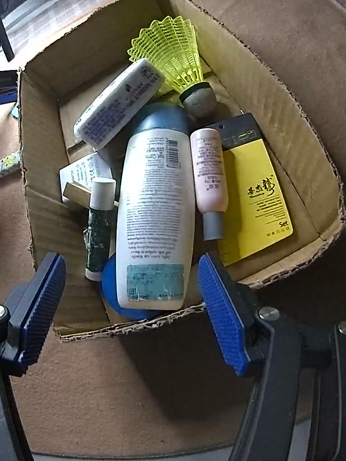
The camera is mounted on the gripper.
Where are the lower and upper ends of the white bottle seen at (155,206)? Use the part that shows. (148,309) and (160,103)
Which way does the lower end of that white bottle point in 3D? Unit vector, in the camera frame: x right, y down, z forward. [-0.03, 0.94, -0.33]
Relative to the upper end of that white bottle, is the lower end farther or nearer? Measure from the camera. Nearer
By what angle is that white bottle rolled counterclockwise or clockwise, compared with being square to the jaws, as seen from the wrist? 7° clockwise
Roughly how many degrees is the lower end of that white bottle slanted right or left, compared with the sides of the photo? 3° left
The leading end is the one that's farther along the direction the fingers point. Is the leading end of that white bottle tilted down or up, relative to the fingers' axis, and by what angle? 47° up
